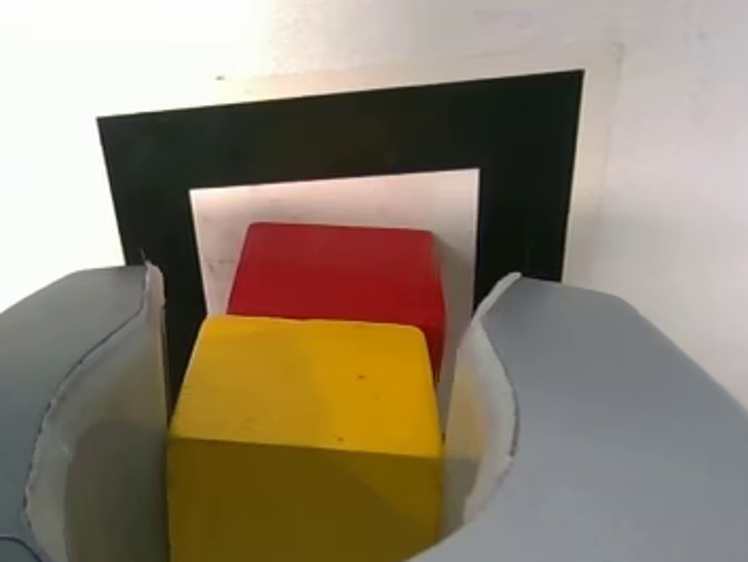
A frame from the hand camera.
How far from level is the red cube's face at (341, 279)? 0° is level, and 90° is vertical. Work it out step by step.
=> Normal (right, down, forward): x=0.05, y=-0.87, z=-0.49
Up: x=0.02, y=0.48, z=-0.88
Result: 89 degrees
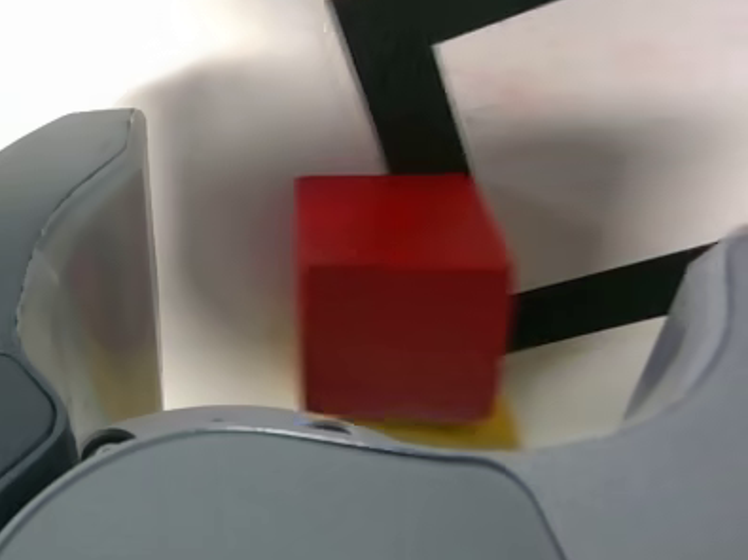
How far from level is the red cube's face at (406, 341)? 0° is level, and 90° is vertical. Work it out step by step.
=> Normal (right, down, forward): x=0.09, y=0.53, z=-0.84
Up: x=0.12, y=0.56, z=-0.82
Result: 2 degrees
